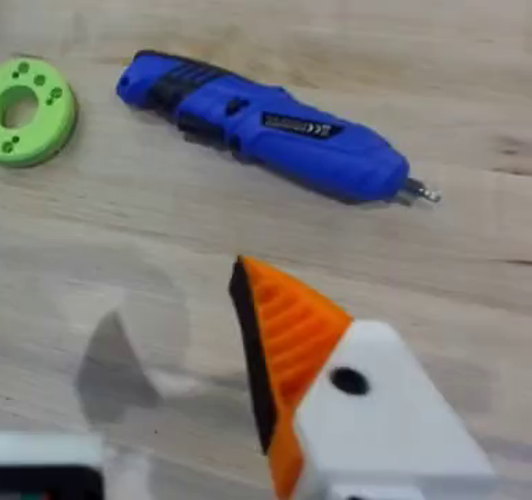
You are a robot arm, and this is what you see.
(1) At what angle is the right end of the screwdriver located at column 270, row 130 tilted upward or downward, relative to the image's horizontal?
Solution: 23 degrees downward
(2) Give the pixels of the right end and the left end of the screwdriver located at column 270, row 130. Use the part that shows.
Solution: column 438, row 201 and column 123, row 68
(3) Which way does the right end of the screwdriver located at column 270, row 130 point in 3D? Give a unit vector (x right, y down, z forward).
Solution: x=0.88, y=0.47, z=-0.04
